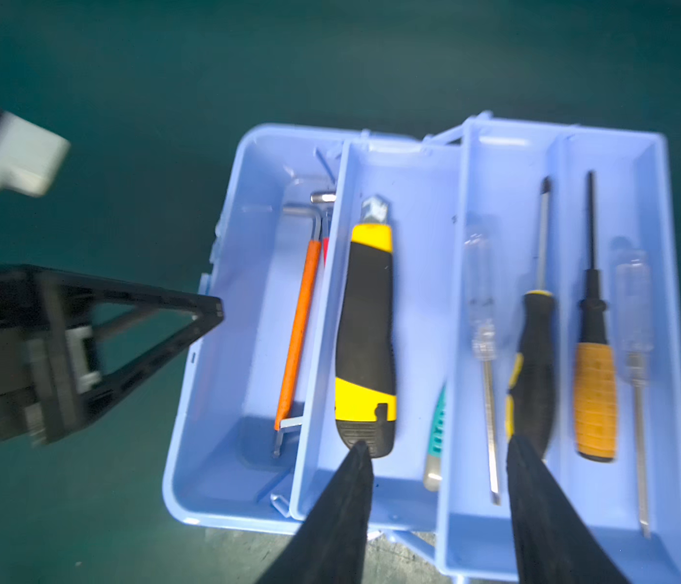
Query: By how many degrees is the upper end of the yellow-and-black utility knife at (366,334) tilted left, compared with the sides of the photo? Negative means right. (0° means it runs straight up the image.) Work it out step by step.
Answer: Ends: upper (370,222); lower (361,459)
Result: -2
